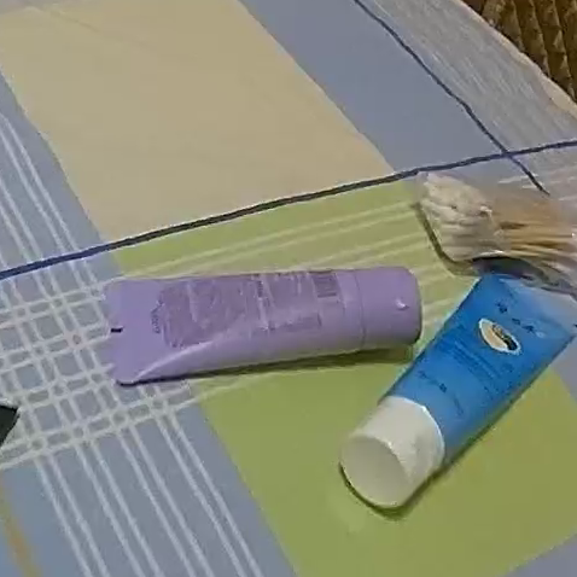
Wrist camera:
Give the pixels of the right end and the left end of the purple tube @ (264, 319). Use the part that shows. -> (420, 301) and (108, 341)
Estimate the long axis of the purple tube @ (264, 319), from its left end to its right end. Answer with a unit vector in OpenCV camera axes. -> (0.99, -0.14, 0.08)
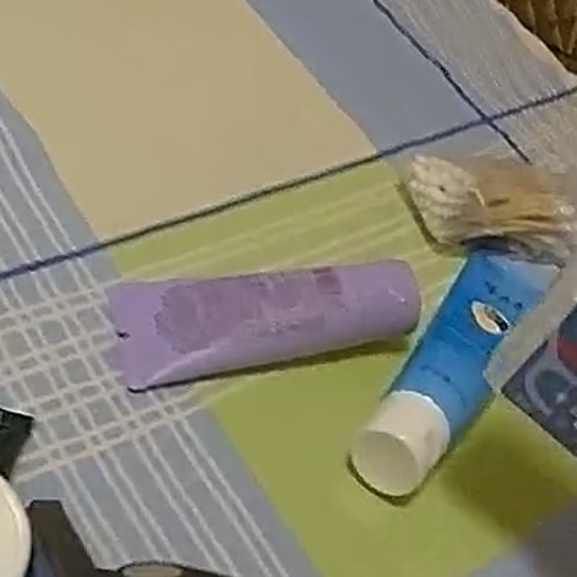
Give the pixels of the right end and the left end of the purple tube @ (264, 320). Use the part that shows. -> (422, 299) and (106, 341)
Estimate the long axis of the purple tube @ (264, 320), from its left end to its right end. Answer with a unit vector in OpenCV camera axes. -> (0.97, -0.12, 0.19)
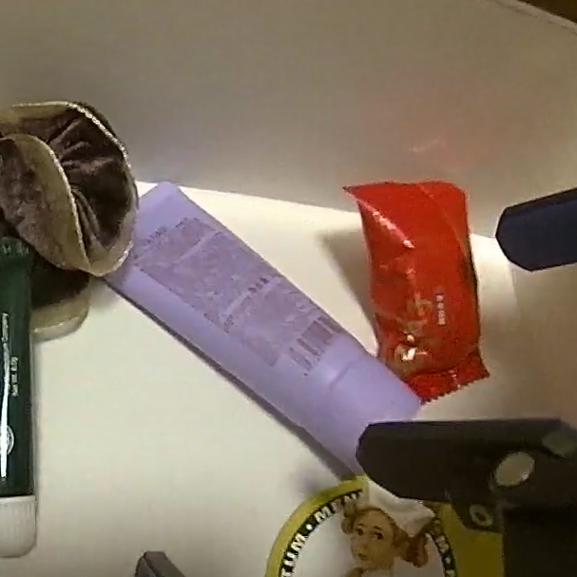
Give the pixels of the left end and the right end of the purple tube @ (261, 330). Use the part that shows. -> (123, 224) and (393, 441)
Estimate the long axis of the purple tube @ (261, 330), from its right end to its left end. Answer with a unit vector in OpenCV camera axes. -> (-0.77, -0.57, 0.27)
